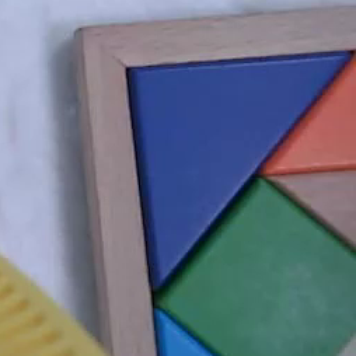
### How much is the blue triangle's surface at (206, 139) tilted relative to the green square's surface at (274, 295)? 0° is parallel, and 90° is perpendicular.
3 deg.

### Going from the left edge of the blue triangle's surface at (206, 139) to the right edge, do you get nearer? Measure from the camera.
No.

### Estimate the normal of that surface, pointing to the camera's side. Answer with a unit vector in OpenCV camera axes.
x=0.33, y=0.03, z=-0.94

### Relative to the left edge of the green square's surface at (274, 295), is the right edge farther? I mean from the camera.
Yes.

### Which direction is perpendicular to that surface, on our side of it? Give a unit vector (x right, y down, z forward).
x=0.35, y=0.07, z=-0.93

